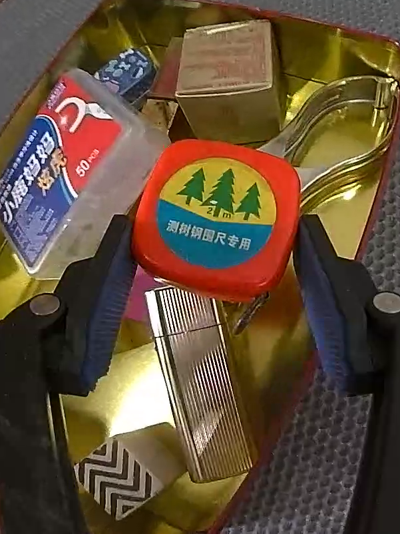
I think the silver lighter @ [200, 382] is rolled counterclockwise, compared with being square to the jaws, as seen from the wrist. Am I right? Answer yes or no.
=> yes
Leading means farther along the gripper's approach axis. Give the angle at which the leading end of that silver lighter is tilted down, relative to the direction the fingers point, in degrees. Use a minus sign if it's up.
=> -47
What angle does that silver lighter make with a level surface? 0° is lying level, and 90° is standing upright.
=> 7 degrees
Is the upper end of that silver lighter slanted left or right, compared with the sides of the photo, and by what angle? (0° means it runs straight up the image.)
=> 14 degrees left
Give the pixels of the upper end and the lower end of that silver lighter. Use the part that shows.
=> [178, 283] and [225, 479]
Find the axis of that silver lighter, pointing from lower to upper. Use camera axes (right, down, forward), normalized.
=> [-0.20, -0.97, 0.13]
